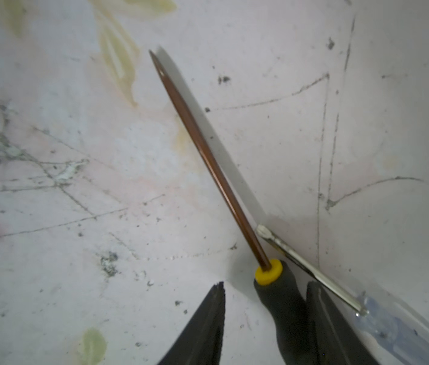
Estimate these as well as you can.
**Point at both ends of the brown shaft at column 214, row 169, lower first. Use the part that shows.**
column 268, row 270 and column 151, row 50

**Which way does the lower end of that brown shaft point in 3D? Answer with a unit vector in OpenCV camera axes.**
(0.49, 0.87, 0.08)

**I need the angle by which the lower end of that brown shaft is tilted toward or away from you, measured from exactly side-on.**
Away by 2°.

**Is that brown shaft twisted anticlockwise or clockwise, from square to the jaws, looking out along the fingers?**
Anticlockwise.

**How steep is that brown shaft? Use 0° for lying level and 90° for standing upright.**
2°.

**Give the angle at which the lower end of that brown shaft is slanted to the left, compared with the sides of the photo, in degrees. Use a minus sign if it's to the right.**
-28

